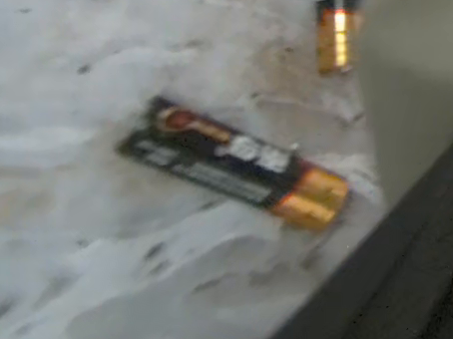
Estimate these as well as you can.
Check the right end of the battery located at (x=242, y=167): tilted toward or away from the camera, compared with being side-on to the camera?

Away

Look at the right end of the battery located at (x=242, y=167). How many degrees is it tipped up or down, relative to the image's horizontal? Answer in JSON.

{"direction": "down", "degrees": 24}

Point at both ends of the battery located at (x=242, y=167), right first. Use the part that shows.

(x=340, y=211) and (x=135, y=120)

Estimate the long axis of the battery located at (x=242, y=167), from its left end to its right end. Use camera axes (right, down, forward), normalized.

[0.83, 0.48, 0.27]

